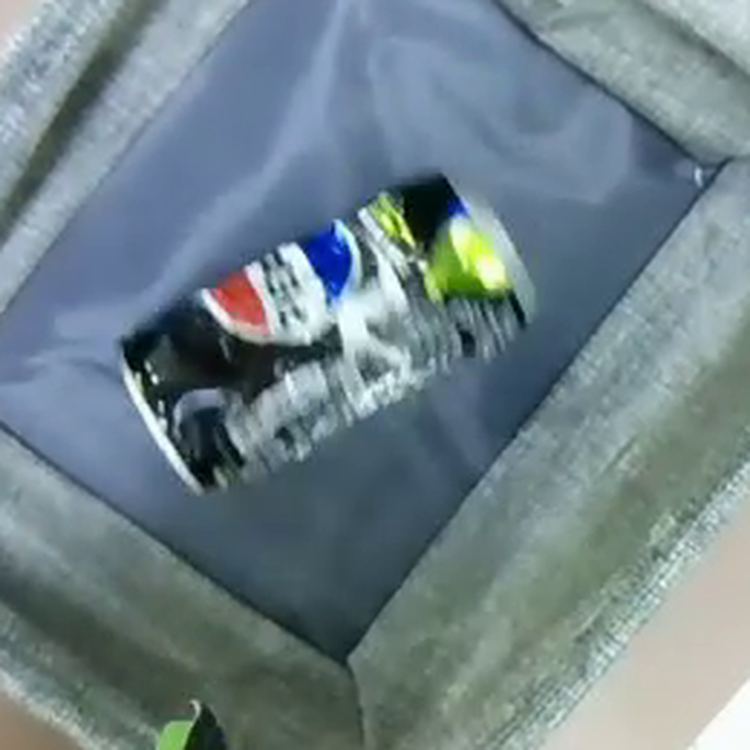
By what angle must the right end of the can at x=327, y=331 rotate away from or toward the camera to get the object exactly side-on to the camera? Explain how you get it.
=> Ends: right x=506, y=233; left x=151, y=434
Axis, left to right (right, down, forward): [0.86, -0.49, 0.15]
Result: turn it 8° toward the camera
